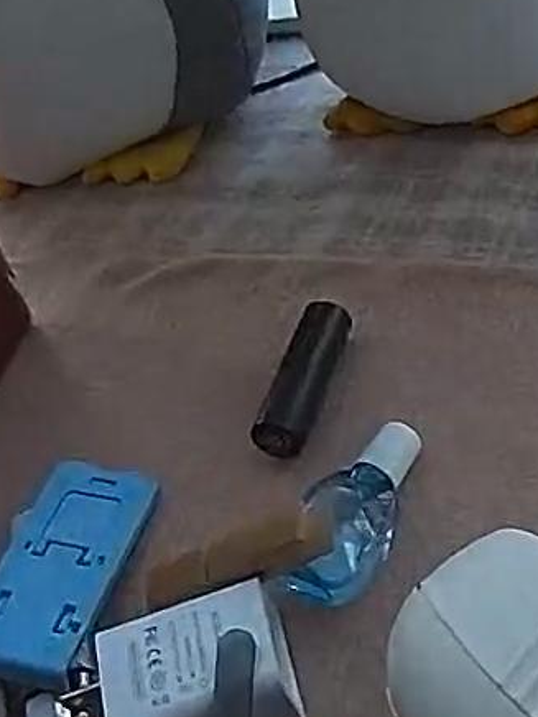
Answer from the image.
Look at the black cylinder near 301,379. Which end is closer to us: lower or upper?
The lower end
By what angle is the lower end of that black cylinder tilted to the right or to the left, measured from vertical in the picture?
To the left by 22°
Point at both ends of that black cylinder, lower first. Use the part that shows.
271,456 and 333,303
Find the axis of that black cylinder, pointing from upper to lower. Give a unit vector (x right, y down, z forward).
[-0.32, 0.74, -0.59]
